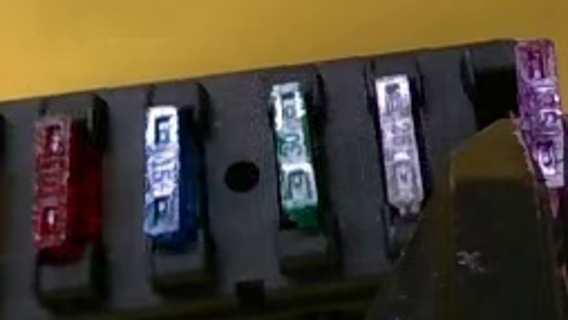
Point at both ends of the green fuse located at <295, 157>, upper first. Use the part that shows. <285, 84> and <304, 231>
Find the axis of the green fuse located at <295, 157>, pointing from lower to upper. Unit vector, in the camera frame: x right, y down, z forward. x=-0.11, y=-0.90, z=0.43
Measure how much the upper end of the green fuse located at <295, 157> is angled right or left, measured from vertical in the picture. left by 7 deg
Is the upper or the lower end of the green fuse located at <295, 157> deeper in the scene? the upper end
